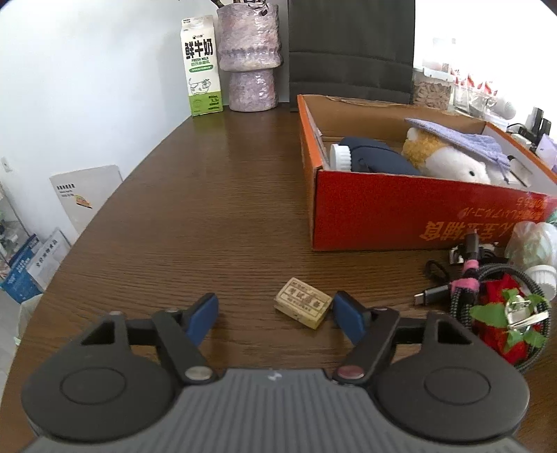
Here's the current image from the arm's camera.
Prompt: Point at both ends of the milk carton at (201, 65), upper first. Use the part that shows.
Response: (196, 16) and (207, 114)

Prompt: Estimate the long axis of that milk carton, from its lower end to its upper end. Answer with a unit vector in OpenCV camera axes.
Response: (-0.04, -0.78, -0.63)

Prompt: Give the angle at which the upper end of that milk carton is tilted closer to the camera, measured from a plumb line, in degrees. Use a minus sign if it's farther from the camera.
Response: -2

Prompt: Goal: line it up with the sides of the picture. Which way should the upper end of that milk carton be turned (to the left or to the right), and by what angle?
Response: turn it 7° right

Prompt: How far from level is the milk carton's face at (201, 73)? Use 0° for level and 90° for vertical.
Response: 88°

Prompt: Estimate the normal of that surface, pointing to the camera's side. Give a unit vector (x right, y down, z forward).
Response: (0.19, 0.61, -0.77)

